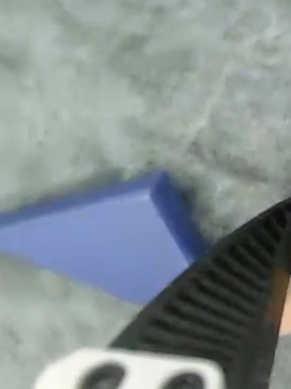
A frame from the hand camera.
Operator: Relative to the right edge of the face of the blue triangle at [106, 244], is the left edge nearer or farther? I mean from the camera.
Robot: farther
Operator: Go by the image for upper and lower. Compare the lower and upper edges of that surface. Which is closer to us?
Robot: the upper edge
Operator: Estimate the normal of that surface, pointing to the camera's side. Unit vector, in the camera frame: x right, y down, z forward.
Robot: (-0.34, 0.49, -0.80)
